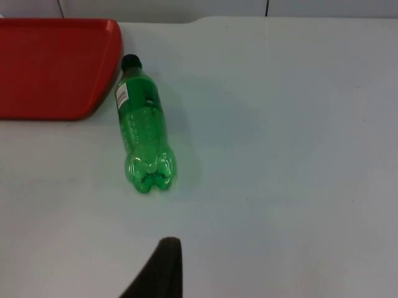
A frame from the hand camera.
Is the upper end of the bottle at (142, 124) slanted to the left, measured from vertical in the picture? yes
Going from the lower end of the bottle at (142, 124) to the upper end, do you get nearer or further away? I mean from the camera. further away
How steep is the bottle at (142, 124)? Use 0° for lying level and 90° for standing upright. 6°
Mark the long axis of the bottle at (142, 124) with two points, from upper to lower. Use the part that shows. (129, 54) and (154, 191)
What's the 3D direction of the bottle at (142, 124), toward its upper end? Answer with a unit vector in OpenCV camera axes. x=-0.22, y=-0.80, z=0.56
